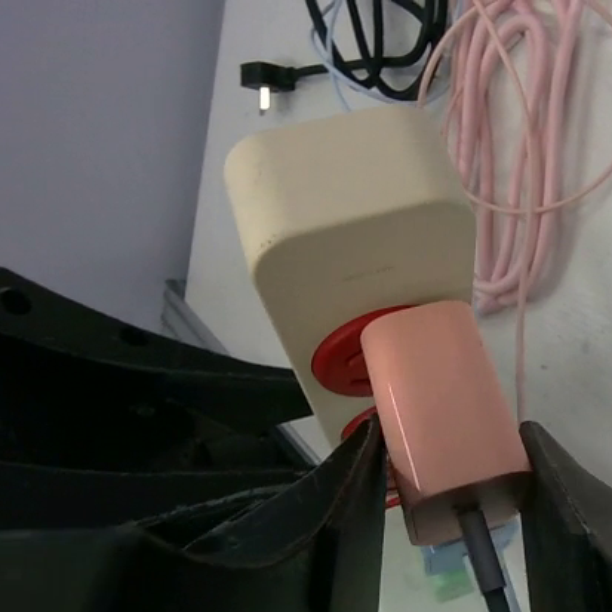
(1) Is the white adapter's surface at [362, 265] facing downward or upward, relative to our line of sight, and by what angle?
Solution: Down by 51 degrees.
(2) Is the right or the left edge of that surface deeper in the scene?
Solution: Right.
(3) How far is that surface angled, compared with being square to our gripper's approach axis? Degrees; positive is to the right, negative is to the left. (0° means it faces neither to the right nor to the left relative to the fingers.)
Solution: 13
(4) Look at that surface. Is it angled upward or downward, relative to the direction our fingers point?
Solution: Down.
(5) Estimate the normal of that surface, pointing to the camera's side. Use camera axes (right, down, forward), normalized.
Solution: [0.08, 0.81, -0.58]
